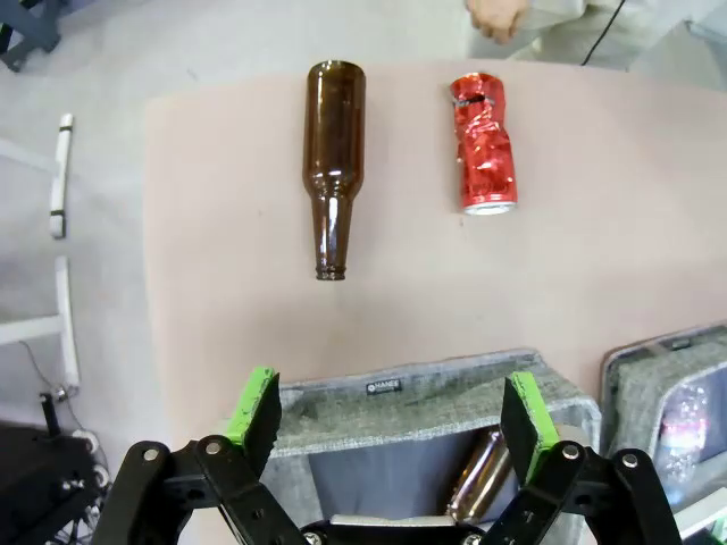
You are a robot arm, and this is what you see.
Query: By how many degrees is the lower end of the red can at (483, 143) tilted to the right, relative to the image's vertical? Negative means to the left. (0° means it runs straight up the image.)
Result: 6
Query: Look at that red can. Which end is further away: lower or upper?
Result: upper
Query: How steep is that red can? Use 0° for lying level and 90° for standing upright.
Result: 6°
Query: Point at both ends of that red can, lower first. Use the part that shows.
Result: (488, 213) and (474, 73)
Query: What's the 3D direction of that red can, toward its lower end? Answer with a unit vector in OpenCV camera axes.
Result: x=-0.01, y=0.99, z=-0.13
